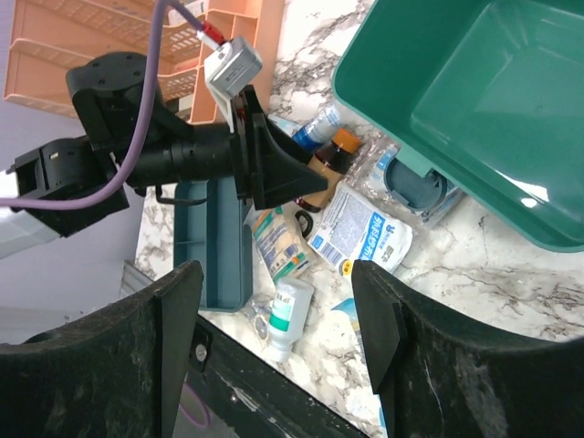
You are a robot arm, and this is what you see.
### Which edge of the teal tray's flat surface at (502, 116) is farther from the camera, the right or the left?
the left edge

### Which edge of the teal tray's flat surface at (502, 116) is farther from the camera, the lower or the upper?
the upper edge

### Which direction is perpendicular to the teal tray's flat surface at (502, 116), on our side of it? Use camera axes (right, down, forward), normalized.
[-0.69, -0.08, -0.72]

